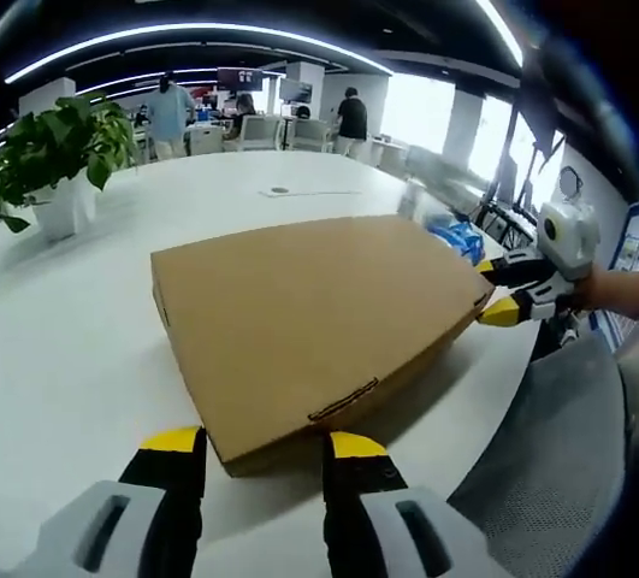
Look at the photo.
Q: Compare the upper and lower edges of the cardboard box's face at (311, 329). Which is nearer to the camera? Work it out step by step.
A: Normal (right, down, forward): [0.20, -0.75, -0.63]
Result: lower
